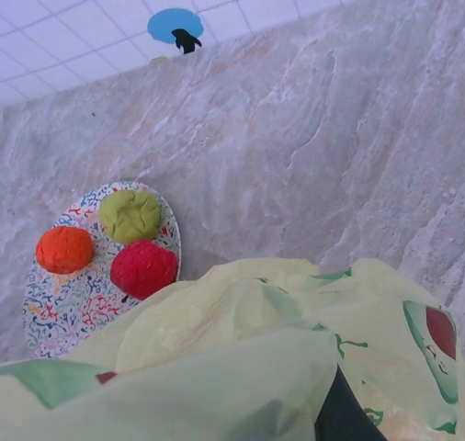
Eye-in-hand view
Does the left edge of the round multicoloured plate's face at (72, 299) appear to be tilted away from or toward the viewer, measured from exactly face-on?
away
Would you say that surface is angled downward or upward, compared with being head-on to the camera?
up
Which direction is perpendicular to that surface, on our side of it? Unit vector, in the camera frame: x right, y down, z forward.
x=-0.48, y=-0.32, z=-0.82
